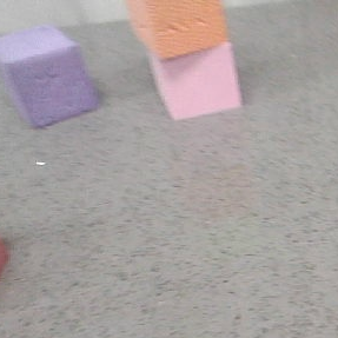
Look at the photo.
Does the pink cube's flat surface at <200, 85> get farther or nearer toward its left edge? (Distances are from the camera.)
Nearer.
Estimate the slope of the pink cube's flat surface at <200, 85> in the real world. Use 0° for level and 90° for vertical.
88 degrees.
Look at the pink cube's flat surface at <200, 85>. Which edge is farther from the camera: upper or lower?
The lower edge.
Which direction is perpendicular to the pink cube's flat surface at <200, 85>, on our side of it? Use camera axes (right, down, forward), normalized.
[0.17, 0.55, -0.82]
